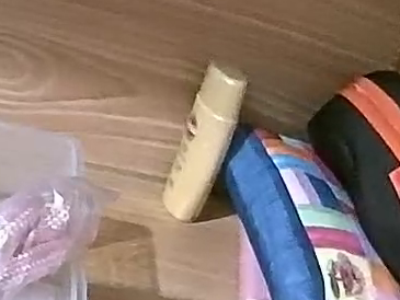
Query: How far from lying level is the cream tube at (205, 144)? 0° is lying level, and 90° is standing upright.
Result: 88 deg
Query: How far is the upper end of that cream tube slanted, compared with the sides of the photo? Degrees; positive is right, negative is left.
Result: 21
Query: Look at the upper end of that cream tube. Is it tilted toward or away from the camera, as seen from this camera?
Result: Toward the camera
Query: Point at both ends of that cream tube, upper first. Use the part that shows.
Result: (231, 69) and (175, 218)
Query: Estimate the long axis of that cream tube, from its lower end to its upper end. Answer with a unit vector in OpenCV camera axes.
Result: x=0.34, y=-0.85, z=-0.41
